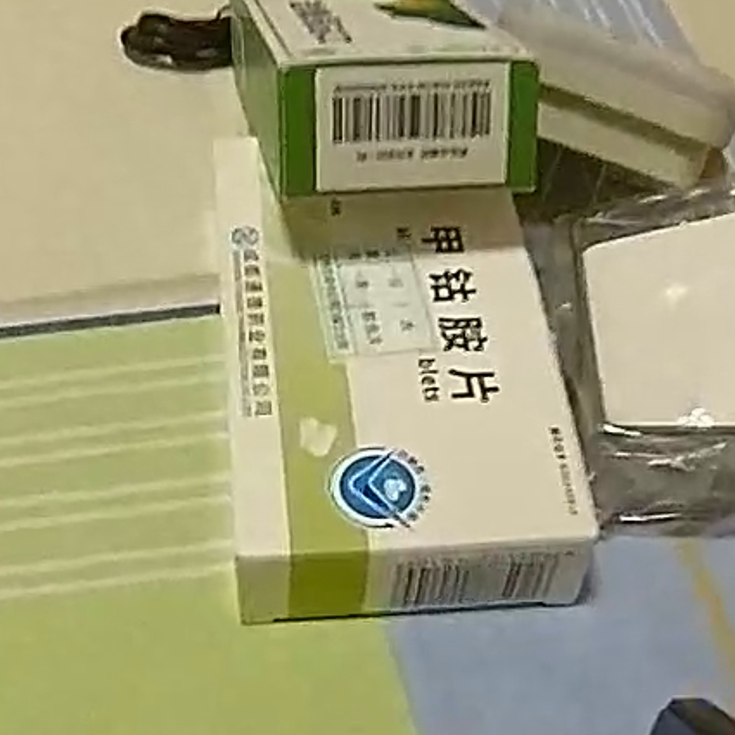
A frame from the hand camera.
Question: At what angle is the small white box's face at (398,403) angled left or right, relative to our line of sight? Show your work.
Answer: Normal (right, down, forward): (0.07, -0.62, -0.78)
Result: 6 degrees right.

